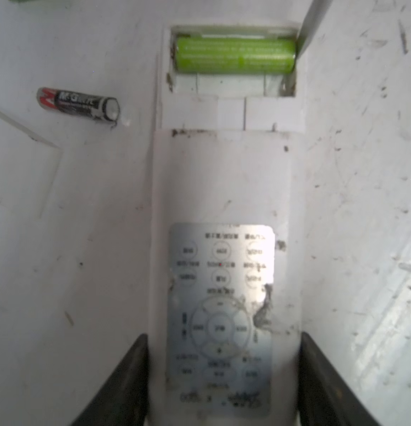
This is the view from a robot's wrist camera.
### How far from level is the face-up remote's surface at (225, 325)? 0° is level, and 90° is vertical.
14°

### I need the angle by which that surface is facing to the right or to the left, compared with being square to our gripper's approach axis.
left by 3°

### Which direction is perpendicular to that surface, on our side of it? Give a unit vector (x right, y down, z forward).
(-0.11, 0.01, -0.99)

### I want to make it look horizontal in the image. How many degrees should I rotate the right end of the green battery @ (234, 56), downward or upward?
0°

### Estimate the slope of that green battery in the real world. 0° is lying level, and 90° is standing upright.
10°

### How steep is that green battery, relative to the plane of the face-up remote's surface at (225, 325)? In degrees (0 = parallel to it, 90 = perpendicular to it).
4°

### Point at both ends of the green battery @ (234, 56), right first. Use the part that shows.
(295, 56) and (174, 55)

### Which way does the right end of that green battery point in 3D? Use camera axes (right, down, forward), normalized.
(0.98, 0.07, -0.17)

